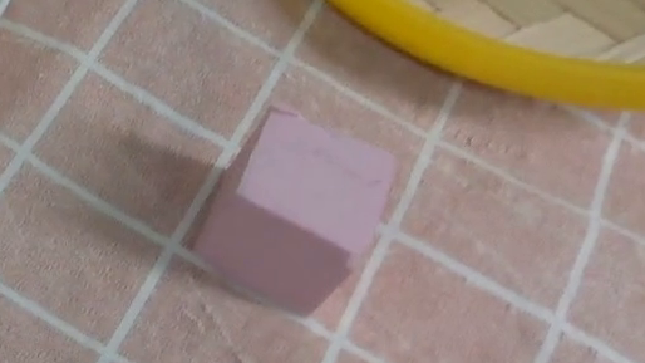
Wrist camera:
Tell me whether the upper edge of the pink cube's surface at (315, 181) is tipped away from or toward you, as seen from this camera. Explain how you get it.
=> Normal (right, down, forward): x=0.39, y=-0.51, z=-0.77
Result: away from me
